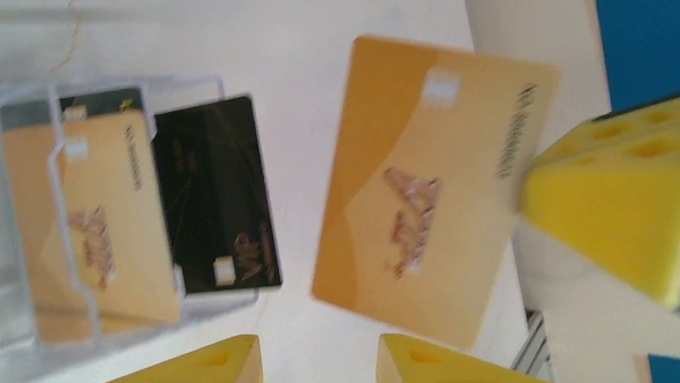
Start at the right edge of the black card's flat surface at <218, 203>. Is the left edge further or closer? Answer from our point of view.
further

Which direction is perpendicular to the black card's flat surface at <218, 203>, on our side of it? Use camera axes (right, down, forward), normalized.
[-0.30, 0.09, -0.95]

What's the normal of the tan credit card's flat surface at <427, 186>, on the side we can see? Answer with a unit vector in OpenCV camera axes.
[-0.23, 0.18, -0.96]

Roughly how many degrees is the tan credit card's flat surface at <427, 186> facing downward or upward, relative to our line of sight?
10 deg down

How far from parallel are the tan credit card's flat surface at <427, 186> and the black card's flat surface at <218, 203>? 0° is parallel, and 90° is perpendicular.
6 deg

